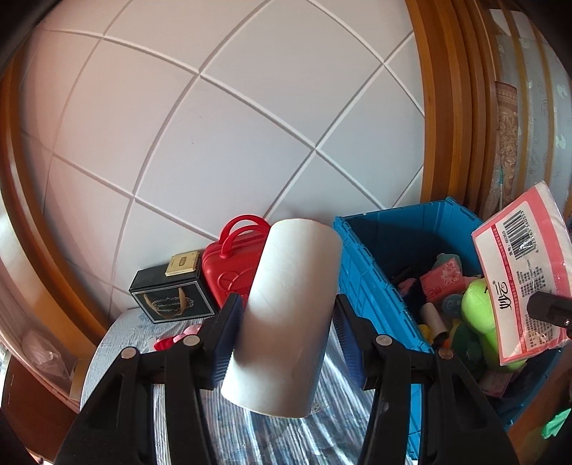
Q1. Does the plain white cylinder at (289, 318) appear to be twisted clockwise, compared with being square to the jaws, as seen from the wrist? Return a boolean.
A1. true

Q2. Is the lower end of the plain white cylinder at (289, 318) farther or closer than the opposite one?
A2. closer

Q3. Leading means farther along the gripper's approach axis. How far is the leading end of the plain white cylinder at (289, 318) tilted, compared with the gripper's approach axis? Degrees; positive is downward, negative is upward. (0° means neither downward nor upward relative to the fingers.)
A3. -44

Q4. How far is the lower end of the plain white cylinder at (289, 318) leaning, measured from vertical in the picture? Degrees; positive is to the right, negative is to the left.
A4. -13

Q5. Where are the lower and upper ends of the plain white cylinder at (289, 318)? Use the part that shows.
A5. (266, 414) and (310, 220)

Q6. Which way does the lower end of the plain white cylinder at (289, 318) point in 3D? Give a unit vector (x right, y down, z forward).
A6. (-0.22, 0.82, -0.53)

